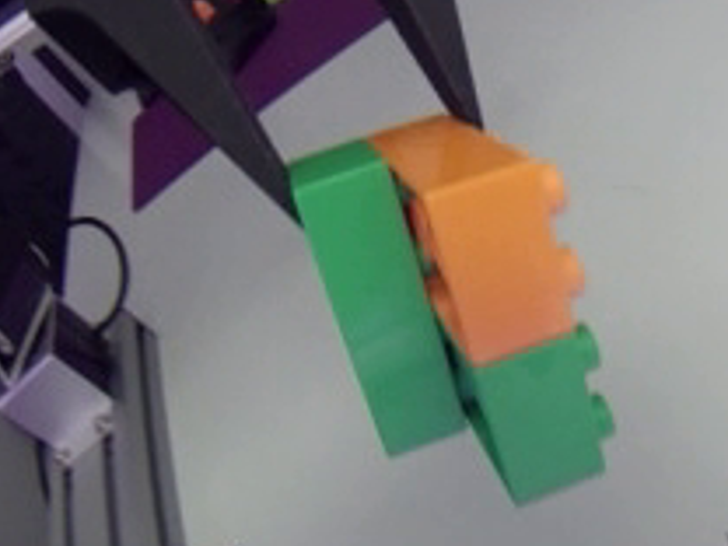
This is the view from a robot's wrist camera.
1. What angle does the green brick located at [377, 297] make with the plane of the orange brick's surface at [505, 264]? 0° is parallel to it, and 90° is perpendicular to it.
6°
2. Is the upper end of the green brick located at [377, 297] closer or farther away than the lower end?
Closer
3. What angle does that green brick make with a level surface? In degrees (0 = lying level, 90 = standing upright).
61°
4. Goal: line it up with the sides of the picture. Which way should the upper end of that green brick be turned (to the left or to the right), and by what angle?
Turn it to the right by 19°
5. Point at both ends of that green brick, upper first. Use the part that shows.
[328, 150] and [429, 443]
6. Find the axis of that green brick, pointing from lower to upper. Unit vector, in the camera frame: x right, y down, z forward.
[-0.32, -0.91, -0.26]
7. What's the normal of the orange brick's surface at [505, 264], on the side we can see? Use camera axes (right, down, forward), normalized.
[0.16, 0.32, -0.93]
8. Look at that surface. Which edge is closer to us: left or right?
The left edge
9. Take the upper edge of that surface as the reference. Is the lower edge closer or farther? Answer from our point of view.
Farther
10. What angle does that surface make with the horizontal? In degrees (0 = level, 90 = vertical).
75°
